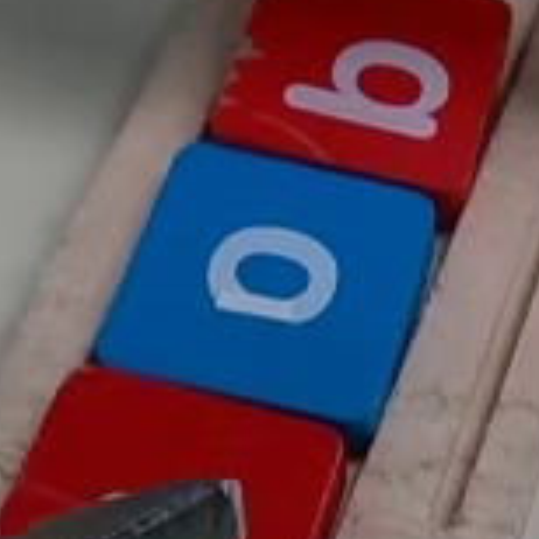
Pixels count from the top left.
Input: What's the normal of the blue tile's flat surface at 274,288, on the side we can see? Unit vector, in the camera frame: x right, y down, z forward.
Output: (-0.05, -0.52, -0.85)
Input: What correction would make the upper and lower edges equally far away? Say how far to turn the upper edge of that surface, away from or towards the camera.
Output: Turn it towards the camera by 31 degrees.
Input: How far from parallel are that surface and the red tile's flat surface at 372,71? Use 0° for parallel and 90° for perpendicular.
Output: 1 degree.
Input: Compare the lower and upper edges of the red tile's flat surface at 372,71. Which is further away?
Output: The upper edge.
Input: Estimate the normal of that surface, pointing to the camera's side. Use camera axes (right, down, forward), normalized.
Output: (-0.03, -0.51, -0.86)
